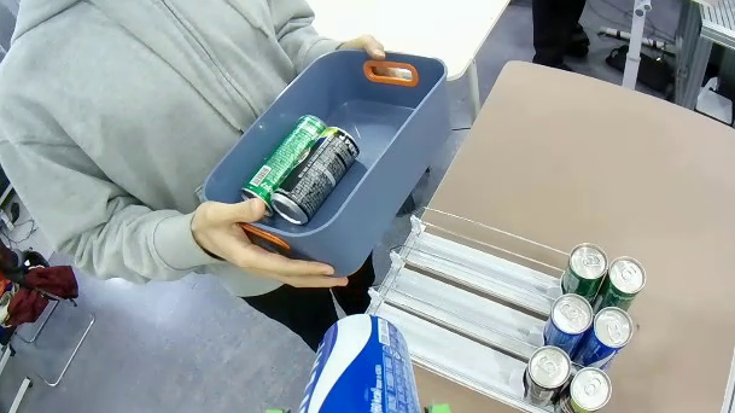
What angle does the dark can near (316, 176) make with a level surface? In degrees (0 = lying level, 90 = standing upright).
3°

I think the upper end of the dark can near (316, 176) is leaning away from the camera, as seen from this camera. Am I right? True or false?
true

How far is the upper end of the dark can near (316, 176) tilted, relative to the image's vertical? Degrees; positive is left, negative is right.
-37

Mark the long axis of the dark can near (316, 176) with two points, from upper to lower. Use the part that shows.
(348, 133) and (284, 218)

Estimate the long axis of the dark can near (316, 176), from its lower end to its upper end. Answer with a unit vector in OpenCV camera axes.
x=0.52, y=-0.77, z=0.37

